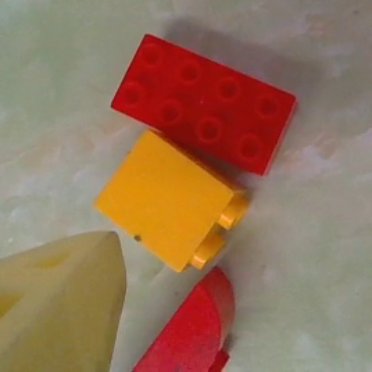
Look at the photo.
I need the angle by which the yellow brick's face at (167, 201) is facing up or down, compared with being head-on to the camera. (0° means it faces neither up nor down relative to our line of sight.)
3° down
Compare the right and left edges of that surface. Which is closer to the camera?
The right edge
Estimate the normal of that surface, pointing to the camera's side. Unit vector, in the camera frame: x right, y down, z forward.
x=-0.25, y=0.02, z=-0.97
